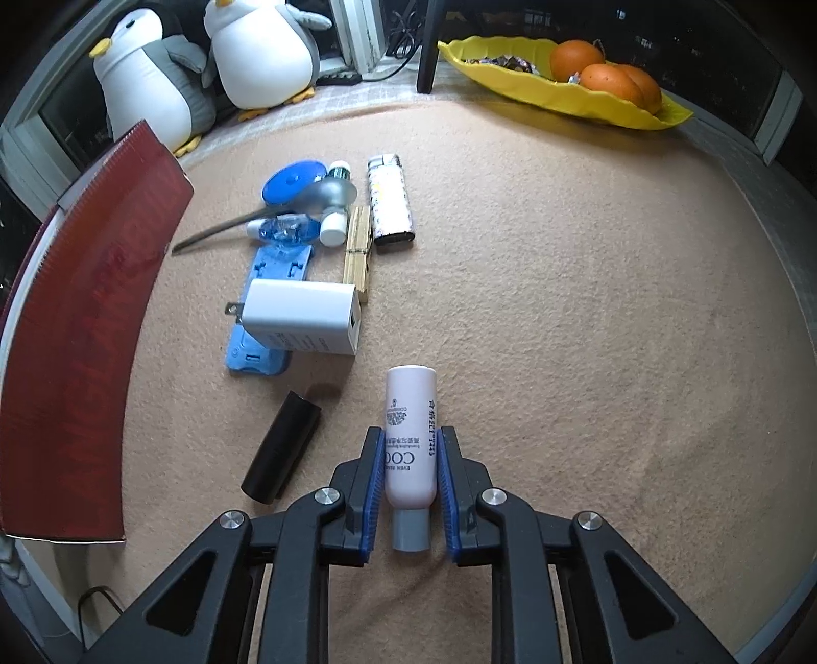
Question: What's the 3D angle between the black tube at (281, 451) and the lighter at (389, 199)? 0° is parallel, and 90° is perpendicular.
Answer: 34°

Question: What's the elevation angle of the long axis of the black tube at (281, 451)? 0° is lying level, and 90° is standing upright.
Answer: 1°

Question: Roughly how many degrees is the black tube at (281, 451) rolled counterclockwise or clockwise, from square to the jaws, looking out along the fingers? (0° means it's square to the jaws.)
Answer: CW by 31°

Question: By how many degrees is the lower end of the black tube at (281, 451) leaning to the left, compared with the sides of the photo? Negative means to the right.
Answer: 28

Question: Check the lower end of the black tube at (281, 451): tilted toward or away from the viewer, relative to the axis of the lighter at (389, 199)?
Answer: away

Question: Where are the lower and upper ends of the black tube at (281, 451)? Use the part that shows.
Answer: (256, 501) and (309, 401)

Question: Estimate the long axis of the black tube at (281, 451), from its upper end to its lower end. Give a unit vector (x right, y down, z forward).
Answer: [-0.45, 0.82, -0.34]

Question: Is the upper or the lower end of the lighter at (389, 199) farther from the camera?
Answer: upper

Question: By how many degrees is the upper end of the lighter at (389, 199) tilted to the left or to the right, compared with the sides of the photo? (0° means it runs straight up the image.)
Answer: left by 7°

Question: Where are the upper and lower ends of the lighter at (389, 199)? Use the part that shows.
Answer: (383, 154) and (394, 244)

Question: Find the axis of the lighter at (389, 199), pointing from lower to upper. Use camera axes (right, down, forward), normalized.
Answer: [-0.12, -0.89, 0.44]

